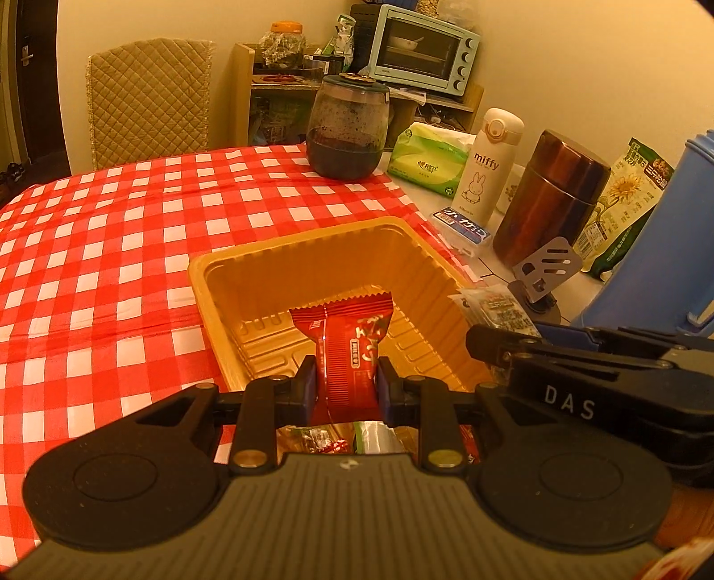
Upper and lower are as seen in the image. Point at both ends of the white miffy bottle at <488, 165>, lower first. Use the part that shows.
<468, 220> and <506, 110>

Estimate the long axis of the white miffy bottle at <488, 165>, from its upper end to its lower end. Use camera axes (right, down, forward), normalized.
[-0.15, 0.72, 0.68]

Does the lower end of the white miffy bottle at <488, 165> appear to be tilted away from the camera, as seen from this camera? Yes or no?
Yes

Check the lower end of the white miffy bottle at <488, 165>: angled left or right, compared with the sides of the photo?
Left

